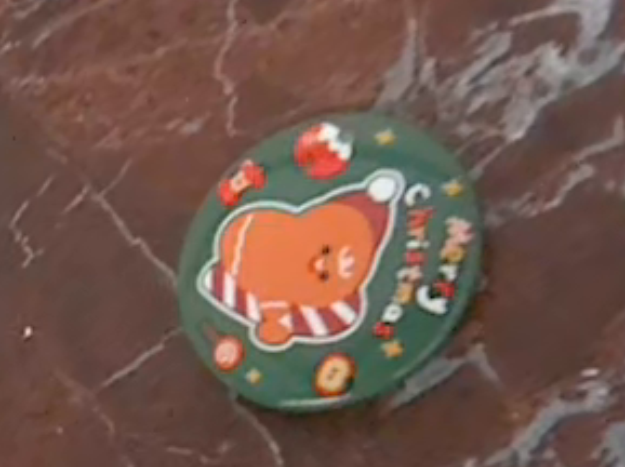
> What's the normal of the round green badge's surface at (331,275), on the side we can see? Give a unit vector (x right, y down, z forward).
[-0.27, -0.41, -0.87]
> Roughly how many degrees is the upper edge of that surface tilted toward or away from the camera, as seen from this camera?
away by 24 degrees
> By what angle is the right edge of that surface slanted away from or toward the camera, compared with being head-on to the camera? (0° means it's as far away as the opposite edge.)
toward by 16 degrees
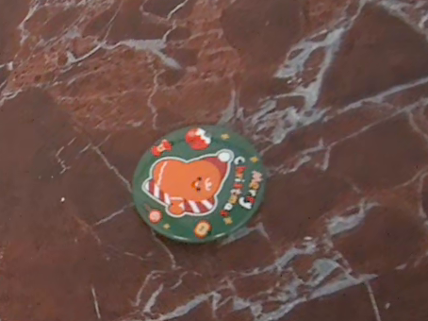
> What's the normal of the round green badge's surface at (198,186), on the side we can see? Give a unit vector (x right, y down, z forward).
[-0.04, -0.45, -0.89]
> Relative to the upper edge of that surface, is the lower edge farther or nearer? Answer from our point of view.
nearer
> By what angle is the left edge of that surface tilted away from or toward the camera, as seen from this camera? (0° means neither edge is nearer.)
away by 4 degrees
